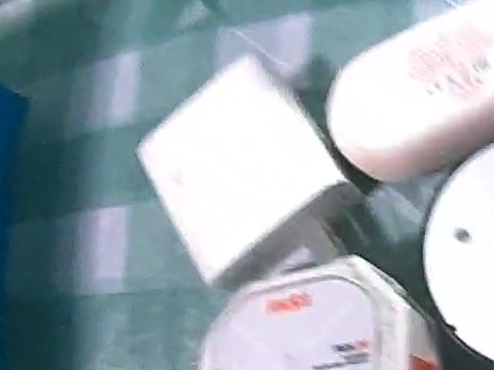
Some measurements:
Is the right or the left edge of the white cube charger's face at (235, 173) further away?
the left edge

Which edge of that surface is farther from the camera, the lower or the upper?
the upper edge

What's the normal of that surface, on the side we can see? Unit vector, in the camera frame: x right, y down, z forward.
(-0.44, -0.23, -0.87)

